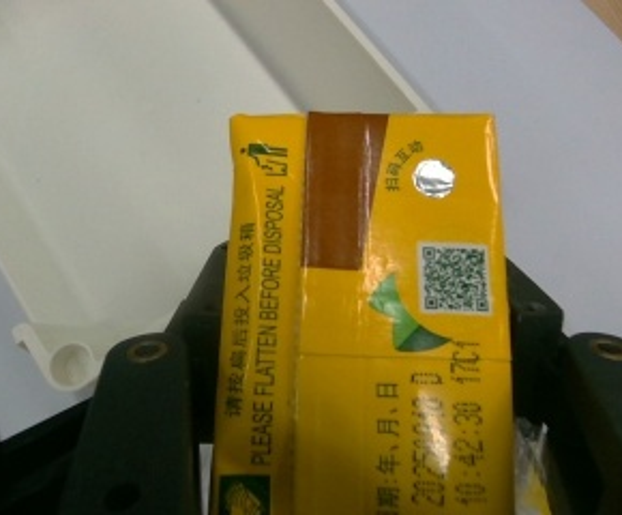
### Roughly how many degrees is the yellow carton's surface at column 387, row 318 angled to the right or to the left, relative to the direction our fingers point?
left by 3°

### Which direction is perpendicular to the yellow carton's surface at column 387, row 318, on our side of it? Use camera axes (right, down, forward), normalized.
[-0.06, -0.22, -0.97]

